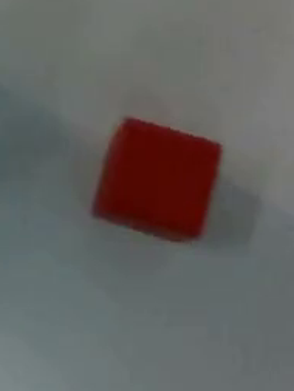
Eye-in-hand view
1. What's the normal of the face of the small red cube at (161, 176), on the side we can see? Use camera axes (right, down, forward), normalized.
(0.21, -0.11, -0.97)
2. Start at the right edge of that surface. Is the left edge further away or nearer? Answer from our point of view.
Nearer.
